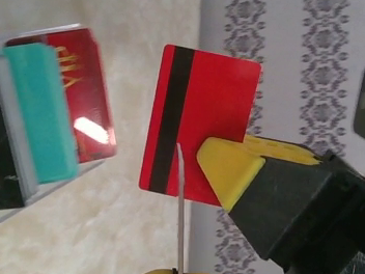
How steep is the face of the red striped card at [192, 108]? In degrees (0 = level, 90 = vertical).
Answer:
76 deg
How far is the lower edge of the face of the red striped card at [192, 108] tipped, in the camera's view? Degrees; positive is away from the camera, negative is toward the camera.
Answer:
8
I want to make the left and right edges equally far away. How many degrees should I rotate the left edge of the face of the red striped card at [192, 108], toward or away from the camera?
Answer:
Turn it 5 deg toward the camera
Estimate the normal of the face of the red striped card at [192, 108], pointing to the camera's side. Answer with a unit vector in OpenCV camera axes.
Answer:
x=-0.12, y=0.21, z=-0.97
